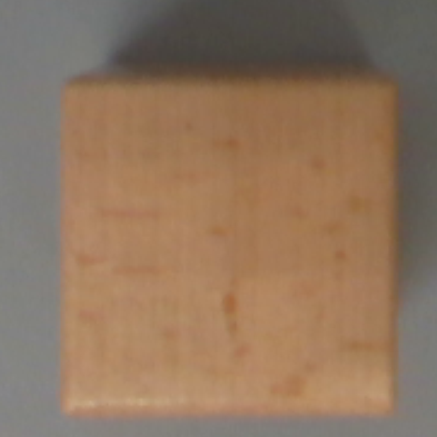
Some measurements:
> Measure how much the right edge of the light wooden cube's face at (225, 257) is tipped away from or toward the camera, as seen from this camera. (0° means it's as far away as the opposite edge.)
Toward by 2 degrees
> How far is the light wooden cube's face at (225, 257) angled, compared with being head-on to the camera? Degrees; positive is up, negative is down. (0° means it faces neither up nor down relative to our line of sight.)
-11
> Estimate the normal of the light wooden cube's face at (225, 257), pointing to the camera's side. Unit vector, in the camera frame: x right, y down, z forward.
(-0.03, 0.17, -0.99)
